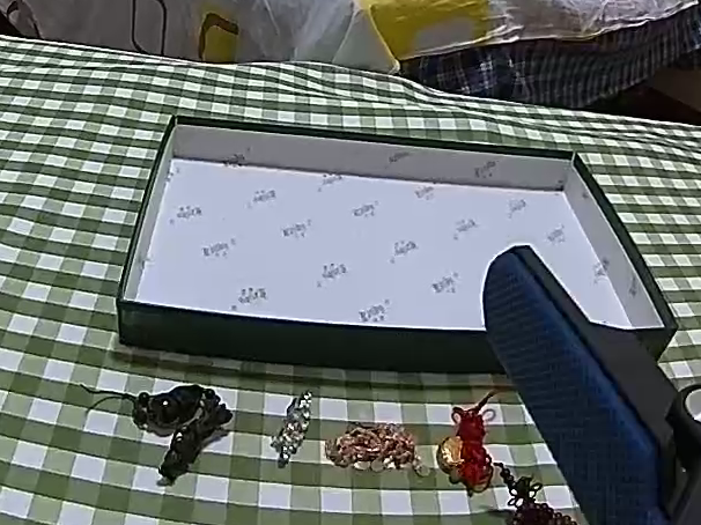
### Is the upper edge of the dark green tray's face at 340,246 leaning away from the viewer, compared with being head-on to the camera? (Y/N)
Y

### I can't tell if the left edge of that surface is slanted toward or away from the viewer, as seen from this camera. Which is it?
toward the viewer

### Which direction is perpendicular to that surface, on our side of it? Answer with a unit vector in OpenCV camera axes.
x=0.18, y=-0.76, z=-0.63

